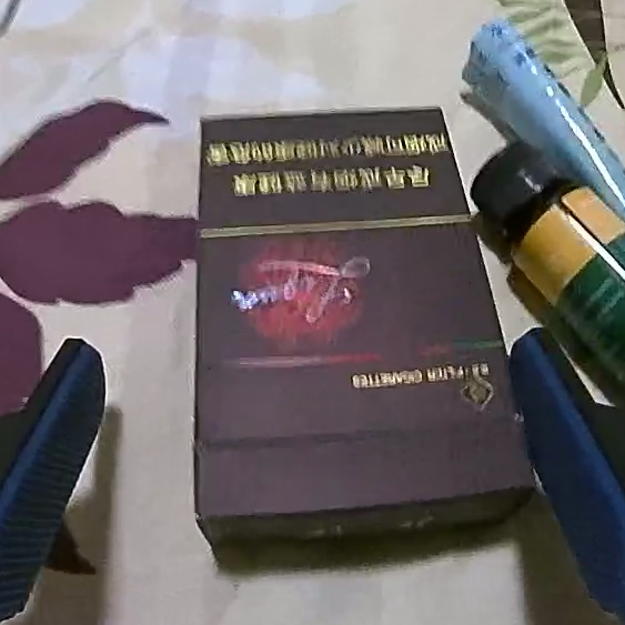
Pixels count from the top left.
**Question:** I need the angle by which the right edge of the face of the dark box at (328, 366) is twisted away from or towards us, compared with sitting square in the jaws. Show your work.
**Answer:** Normal (right, down, forward): (0.04, -0.38, -0.92)
Line between the fingertips: (1.00, 0.00, 0.03)
Result: 1 deg away

